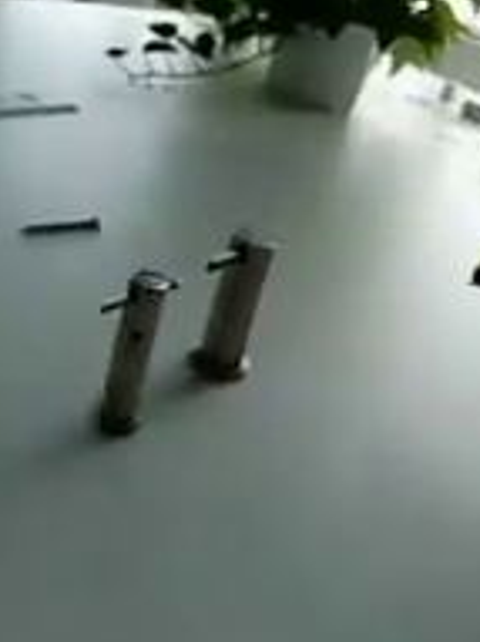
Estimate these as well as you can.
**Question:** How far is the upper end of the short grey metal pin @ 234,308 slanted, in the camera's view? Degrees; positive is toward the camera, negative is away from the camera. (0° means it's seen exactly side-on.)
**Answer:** 29

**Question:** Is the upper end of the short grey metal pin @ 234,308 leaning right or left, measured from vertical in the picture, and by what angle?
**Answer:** 15° right

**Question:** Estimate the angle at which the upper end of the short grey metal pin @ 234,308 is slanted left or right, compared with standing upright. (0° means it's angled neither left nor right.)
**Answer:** 2° left

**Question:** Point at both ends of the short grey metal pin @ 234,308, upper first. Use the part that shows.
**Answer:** 254,234 and 214,381

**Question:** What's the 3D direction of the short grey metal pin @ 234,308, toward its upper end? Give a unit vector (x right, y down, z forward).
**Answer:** x=0.24, y=-0.84, z=-0.49

